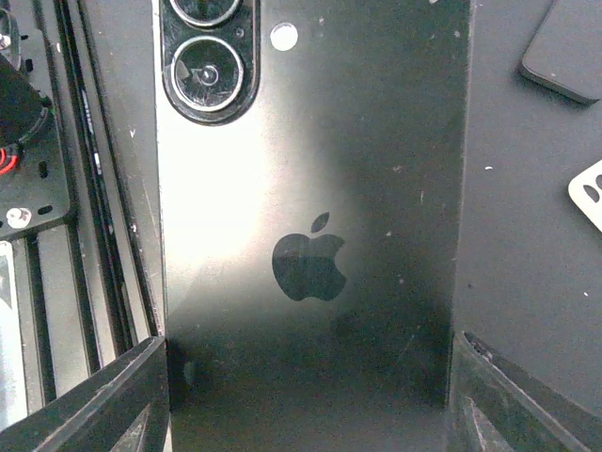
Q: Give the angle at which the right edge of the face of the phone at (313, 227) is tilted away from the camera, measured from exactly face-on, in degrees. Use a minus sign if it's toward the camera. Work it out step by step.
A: Normal (right, down, forward): (0.03, 0.10, -0.99)
Result: 4
